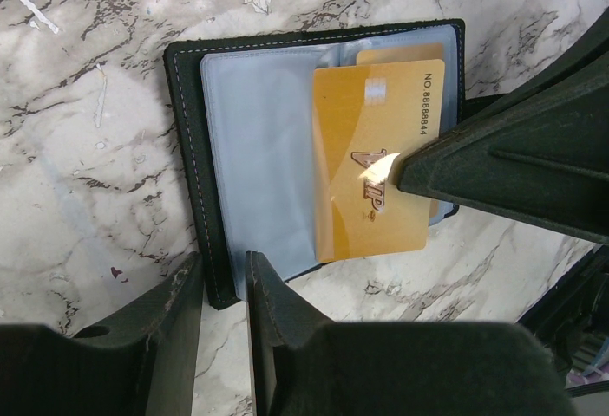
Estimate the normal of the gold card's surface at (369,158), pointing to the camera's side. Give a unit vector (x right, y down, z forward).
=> (0.30, 0.26, -0.92)
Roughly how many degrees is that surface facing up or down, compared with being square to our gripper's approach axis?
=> 34 deg up
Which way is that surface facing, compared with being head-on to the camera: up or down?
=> down
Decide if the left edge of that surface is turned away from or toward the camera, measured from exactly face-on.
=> toward
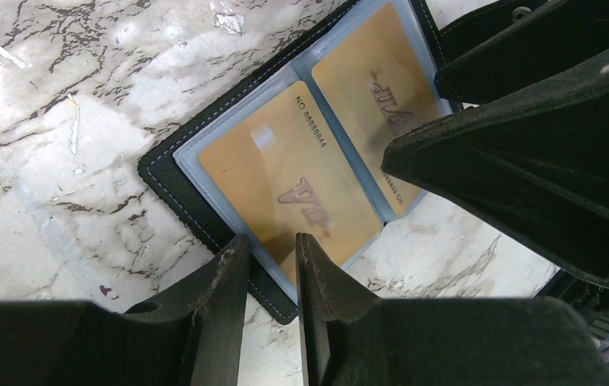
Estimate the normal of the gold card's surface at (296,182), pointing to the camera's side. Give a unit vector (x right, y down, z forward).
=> (0.49, 0.16, -0.86)
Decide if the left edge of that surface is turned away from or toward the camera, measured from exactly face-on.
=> toward
